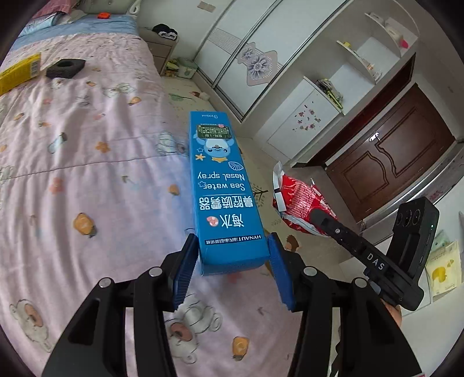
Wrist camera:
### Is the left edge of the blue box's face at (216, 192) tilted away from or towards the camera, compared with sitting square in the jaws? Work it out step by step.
Normal (right, down, forward): (0.17, -0.60, -0.79)
Line between the fingertips: (1.00, 0.01, 0.01)
Result: Towards

